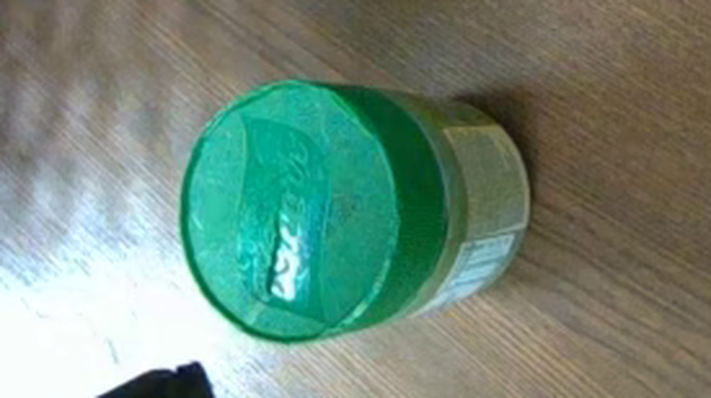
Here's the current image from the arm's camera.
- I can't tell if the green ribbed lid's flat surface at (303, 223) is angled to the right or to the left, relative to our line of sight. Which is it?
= to the left
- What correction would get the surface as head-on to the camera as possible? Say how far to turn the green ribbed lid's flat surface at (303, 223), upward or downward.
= turn it upward by 6 deg
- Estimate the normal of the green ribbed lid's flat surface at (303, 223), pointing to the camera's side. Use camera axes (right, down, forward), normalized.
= x=-0.55, y=0.06, z=-0.83
